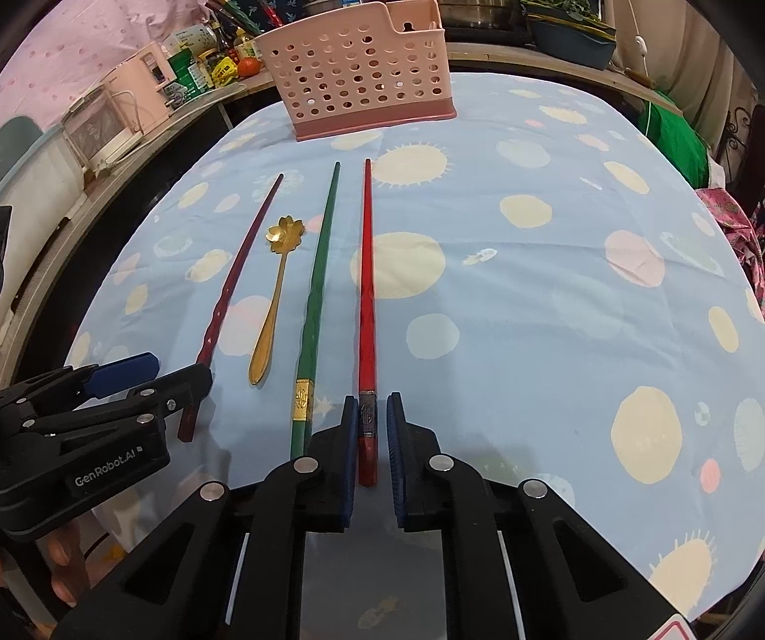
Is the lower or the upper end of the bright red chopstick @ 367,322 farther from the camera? Upper
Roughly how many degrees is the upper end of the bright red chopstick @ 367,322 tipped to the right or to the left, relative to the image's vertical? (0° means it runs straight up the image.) 0 degrees
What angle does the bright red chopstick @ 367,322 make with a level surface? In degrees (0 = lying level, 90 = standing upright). 1 degree
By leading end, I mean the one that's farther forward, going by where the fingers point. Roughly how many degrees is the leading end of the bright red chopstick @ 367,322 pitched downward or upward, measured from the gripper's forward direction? 44 degrees up
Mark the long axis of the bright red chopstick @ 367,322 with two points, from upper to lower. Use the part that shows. 367,159 and 368,486
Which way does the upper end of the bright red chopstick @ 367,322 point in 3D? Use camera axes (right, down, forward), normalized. [-0.03, -0.84, 0.55]
